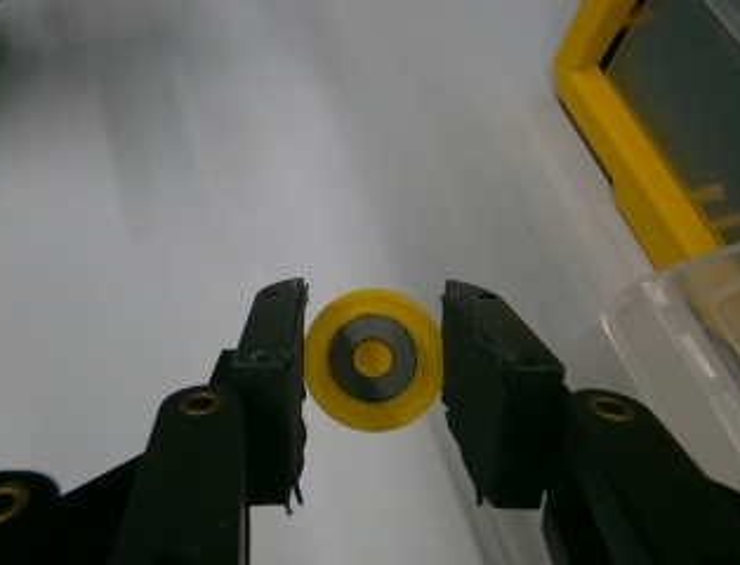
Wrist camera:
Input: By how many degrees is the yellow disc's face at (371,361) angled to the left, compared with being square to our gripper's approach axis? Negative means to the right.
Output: 6
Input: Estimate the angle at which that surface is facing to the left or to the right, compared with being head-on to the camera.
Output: 0°
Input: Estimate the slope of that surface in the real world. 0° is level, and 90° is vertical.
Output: 18°
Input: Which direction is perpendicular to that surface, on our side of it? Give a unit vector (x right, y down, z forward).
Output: x=0.00, y=-0.06, z=-1.00
